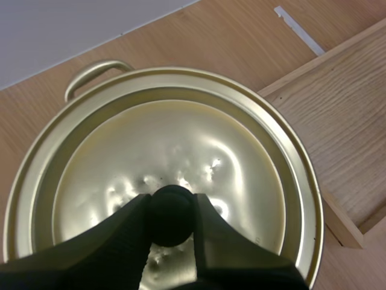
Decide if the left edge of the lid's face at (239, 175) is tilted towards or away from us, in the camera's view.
towards
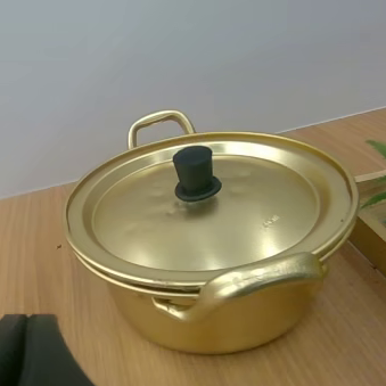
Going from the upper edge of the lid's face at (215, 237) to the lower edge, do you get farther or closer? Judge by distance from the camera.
closer
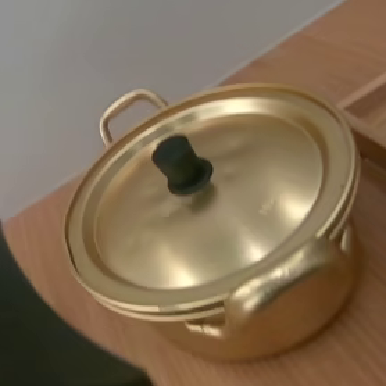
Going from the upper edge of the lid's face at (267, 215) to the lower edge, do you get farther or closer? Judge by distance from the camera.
closer
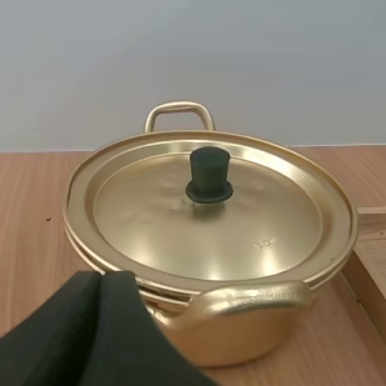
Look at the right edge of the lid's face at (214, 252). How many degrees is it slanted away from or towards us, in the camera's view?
away by 6°
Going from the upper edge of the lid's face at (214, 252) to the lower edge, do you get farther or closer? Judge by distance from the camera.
closer
